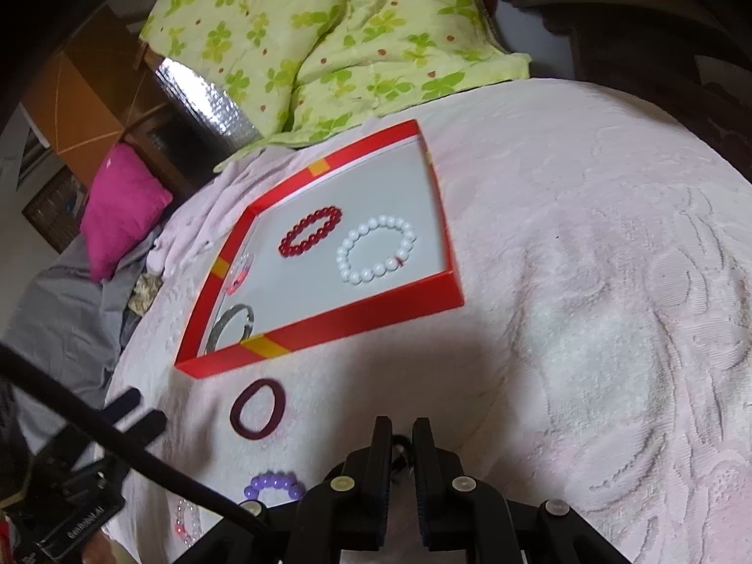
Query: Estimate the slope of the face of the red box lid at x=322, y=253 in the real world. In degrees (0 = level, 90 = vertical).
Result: 1°
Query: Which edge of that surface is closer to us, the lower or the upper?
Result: Lower
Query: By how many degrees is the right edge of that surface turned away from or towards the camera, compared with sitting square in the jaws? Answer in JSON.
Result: {"direction": "towards", "degrees": 23}
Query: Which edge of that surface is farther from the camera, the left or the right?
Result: Left
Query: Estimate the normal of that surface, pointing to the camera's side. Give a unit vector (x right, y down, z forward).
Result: [-0.45, -0.61, -0.65]
